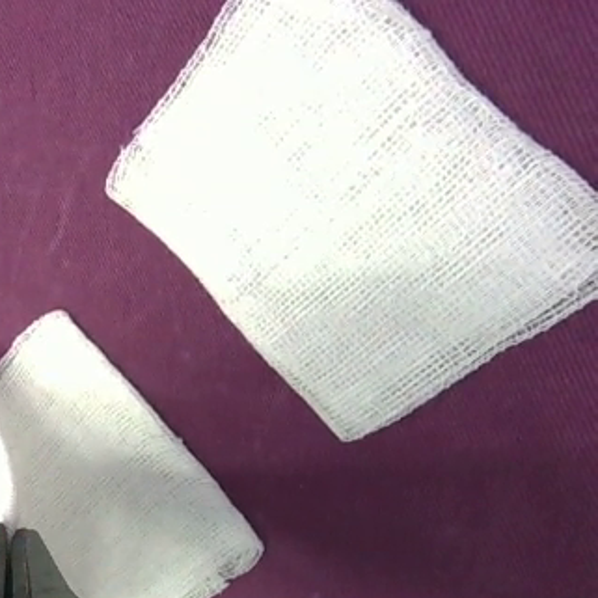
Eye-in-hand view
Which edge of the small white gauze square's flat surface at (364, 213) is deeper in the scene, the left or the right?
Left
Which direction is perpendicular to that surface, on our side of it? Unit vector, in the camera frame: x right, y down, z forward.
[-0.27, 0.19, -0.94]
